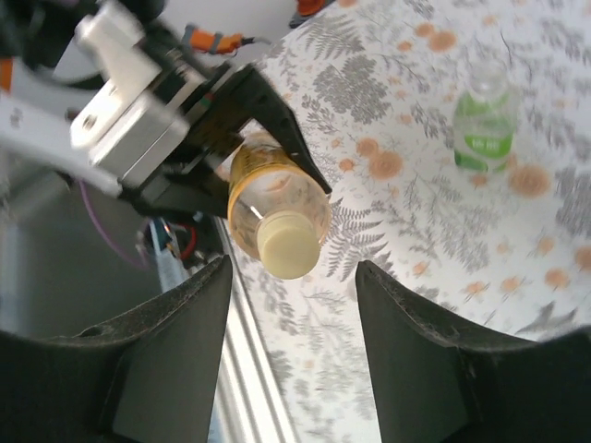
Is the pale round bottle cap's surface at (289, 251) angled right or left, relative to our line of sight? right
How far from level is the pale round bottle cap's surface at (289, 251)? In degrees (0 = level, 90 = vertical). 53°
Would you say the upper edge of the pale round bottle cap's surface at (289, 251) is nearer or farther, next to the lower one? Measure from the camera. nearer
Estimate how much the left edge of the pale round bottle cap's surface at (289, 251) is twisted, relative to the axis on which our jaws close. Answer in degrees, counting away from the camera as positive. -10
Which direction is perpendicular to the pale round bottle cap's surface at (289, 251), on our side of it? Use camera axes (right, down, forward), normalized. (0.17, 0.32, -0.93)
